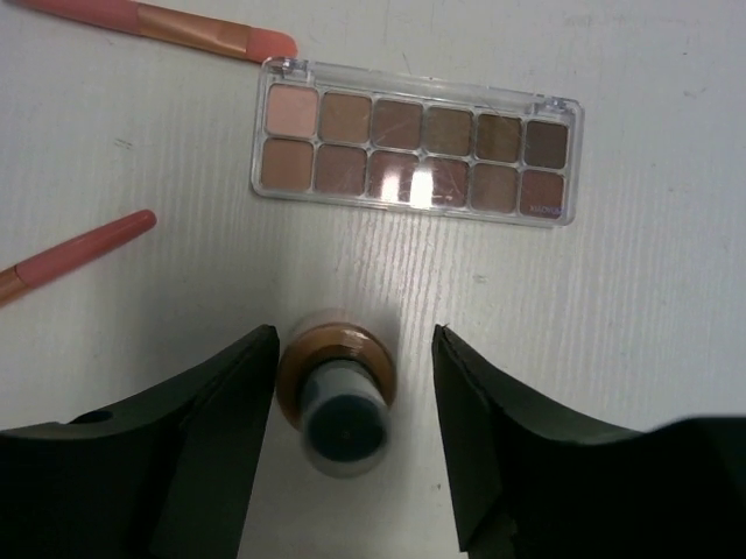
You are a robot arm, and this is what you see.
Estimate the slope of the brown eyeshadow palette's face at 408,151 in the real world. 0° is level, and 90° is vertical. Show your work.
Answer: Normal (right, down, forward): x=0.11, y=0.01, z=-0.99
Up: x=0.12, y=0.02, z=-0.99
Result: 1°
